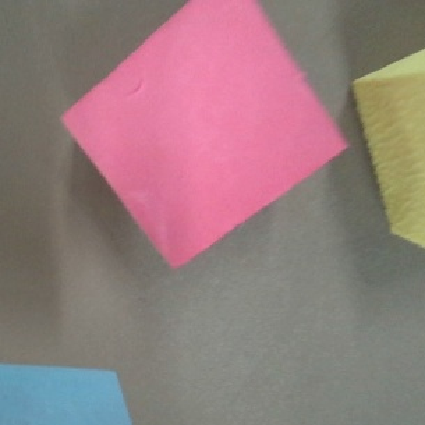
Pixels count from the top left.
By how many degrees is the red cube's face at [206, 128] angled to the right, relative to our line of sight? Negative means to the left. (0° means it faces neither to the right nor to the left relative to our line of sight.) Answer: 7
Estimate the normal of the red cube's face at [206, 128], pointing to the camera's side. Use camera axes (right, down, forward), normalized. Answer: x=0.13, y=0.16, z=-0.98
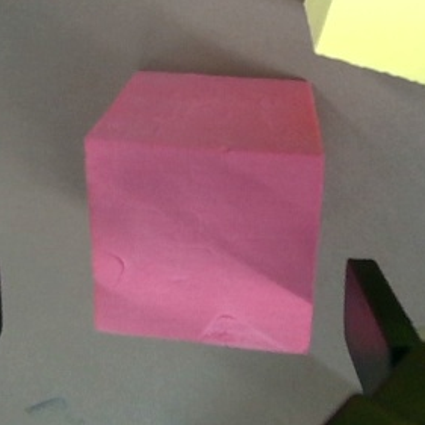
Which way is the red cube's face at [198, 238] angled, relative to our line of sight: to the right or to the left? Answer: Left.
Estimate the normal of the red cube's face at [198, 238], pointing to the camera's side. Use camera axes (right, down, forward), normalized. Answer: x=-0.10, y=0.50, z=-0.86
